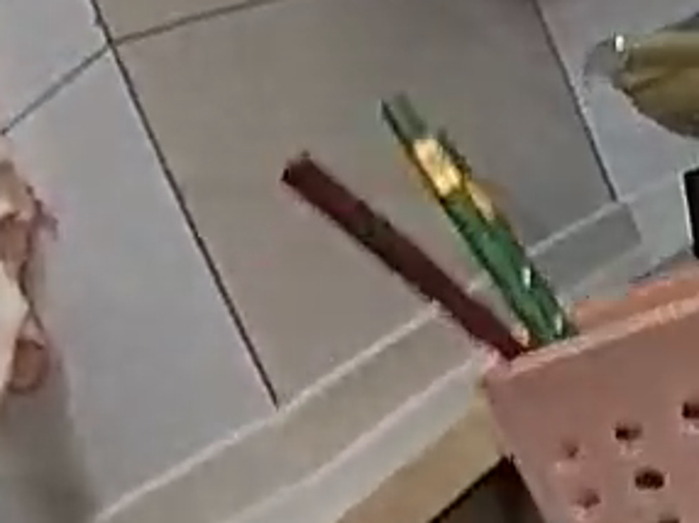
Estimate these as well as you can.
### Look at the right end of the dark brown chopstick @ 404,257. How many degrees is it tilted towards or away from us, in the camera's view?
away by 10 degrees

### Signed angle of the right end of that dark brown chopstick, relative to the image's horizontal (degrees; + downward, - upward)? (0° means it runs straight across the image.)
40

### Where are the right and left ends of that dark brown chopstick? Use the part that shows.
520,354 and 288,163

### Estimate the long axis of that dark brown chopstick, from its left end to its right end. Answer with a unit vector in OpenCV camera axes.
(0.75, 0.64, 0.15)

